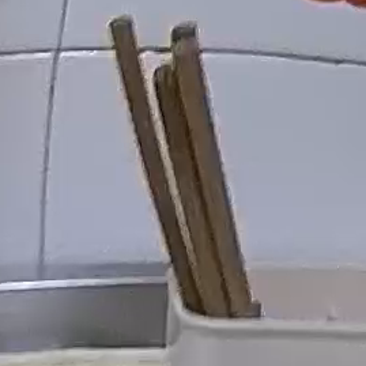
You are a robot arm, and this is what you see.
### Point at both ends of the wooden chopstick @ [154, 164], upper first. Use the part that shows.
[119, 15] and [195, 314]

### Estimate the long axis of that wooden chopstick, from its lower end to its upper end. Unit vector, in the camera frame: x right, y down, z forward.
(-0.26, -0.91, -0.33)

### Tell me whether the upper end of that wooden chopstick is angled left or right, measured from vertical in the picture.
Left

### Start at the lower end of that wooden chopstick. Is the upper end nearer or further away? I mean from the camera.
Nearer

